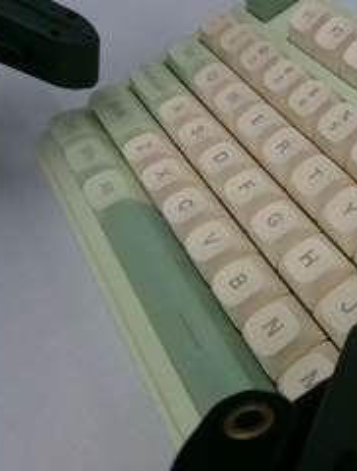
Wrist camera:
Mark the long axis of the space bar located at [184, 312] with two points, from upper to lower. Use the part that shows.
[125, 208] and [242, 411]

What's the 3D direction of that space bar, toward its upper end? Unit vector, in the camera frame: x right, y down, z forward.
(-0.35, -0.60, 0.72)

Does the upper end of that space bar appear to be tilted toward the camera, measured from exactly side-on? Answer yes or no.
No.

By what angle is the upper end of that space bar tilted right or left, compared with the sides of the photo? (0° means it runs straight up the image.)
30° left.

